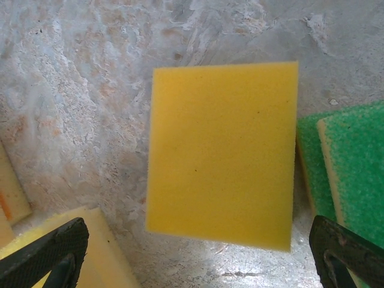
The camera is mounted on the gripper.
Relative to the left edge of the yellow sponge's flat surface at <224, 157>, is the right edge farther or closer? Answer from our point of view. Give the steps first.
Normal (right, down, forward): (-0.28, -0.01, -0.96)
Result: Closer.
